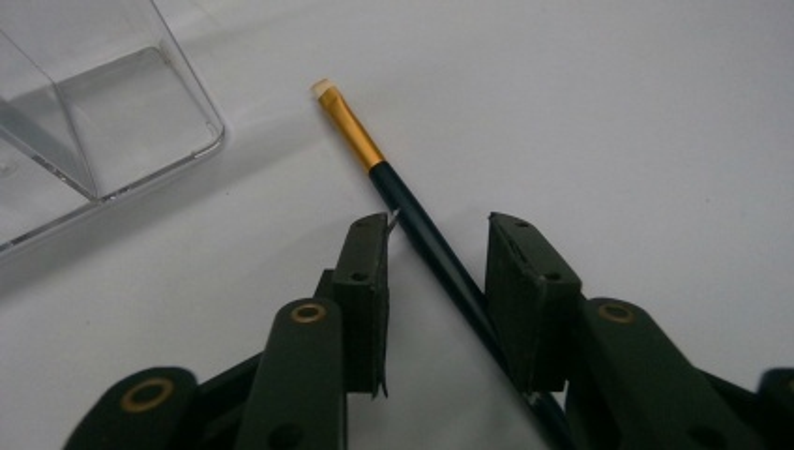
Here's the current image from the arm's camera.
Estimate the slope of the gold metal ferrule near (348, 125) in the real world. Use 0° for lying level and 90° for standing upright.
3°.
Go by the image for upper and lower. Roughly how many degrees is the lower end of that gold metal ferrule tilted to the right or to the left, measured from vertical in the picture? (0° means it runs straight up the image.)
35° to the right.
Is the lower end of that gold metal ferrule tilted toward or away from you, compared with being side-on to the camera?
Toward me.
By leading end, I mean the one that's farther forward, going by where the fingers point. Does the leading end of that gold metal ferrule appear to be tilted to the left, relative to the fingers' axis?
Yes.
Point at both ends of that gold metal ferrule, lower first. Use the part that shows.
(376, 165) and (318, 82)
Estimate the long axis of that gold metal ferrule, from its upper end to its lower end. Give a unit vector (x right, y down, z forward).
[0.50, 0.76, -0.42]
